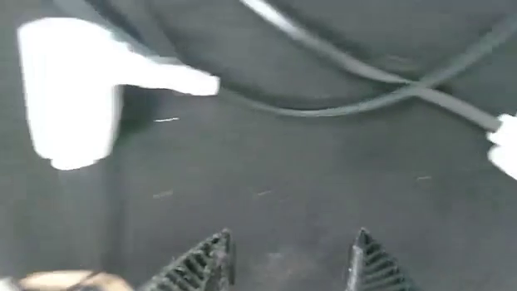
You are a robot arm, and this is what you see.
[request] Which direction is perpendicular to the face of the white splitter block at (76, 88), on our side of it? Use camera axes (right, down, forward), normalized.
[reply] x=0.01, y=0.39, z=-0.92
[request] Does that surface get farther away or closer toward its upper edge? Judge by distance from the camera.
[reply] closer
